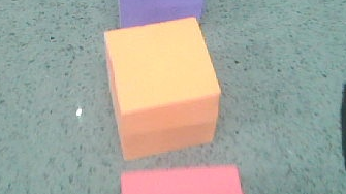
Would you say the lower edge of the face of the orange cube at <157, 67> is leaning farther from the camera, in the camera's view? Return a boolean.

False

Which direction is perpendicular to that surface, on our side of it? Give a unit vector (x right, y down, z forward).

x=0.05, y=-0.52, z=-0.85

